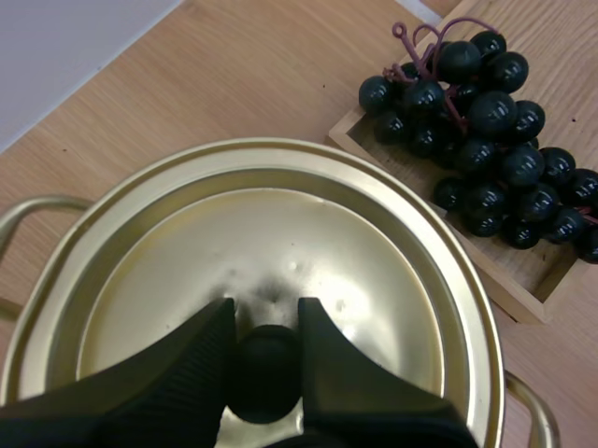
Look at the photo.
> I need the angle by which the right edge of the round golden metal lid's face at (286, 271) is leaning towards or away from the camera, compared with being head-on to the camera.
0°
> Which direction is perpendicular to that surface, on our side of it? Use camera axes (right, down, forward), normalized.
(0.03, -0.17, -0.99)
